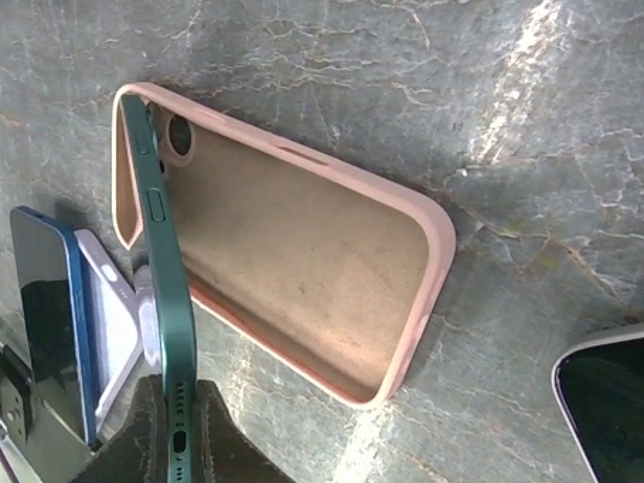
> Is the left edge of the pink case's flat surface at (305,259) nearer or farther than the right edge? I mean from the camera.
farther
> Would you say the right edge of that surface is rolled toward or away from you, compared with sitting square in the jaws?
toward
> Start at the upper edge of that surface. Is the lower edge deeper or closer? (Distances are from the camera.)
deeper
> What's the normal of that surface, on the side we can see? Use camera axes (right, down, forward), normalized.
[-0.59, 0.22, -0.78]
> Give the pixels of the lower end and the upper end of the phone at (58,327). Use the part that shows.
(79,449) and (38,204)
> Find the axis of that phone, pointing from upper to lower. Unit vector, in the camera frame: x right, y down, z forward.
[-0.03, 0.96, 0.29]
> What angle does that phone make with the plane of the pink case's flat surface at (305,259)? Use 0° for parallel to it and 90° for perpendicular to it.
0 degrees
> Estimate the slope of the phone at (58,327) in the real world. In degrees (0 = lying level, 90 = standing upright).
1 degree
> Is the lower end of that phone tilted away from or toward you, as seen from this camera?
away
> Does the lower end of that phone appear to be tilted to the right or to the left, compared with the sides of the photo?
right
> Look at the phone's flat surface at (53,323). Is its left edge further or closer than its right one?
further
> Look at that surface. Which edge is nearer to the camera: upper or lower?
upper
